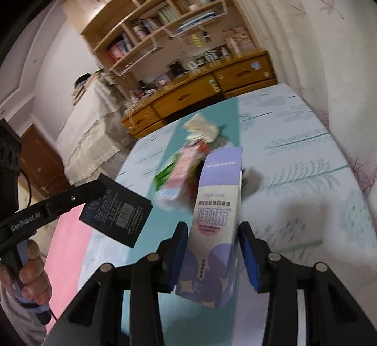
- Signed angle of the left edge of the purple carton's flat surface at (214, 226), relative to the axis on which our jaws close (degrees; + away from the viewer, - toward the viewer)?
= 25
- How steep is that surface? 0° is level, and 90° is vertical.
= 11°
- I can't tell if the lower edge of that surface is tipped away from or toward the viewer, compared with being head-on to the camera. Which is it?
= Toward
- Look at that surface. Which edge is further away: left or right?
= Left
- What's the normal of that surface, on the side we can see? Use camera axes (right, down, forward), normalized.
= (-0.53, -0.49, -0.69)
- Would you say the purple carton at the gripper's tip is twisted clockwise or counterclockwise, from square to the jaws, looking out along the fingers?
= CW
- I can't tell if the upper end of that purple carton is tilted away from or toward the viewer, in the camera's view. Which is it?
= Away
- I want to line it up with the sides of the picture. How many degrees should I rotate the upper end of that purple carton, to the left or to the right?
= Turn it 8° left
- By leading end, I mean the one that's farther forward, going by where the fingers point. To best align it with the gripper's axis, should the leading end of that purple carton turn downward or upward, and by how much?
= Turn it 50° down
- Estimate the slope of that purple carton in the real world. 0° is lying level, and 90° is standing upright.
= 11°
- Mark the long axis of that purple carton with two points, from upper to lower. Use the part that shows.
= (224, 145) and (202, 306)
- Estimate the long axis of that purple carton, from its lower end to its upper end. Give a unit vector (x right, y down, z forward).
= (0.20, -0.87, 0.45)
